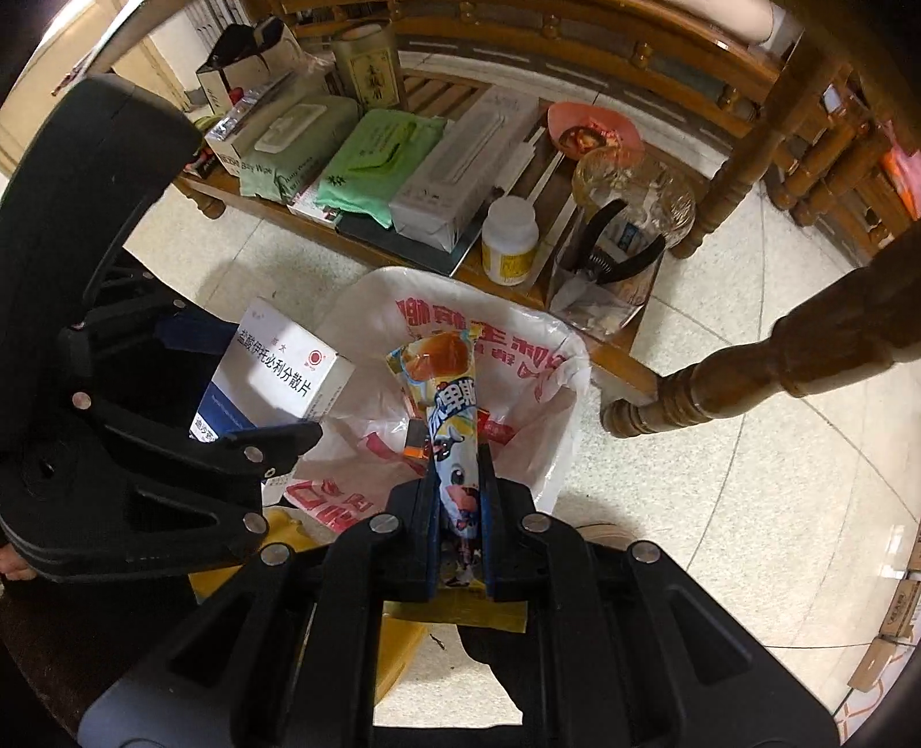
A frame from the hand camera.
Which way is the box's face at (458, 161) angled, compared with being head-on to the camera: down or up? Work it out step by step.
Normal (right, down, forward): [-0.01, -0.22, -0.98]
Result: up
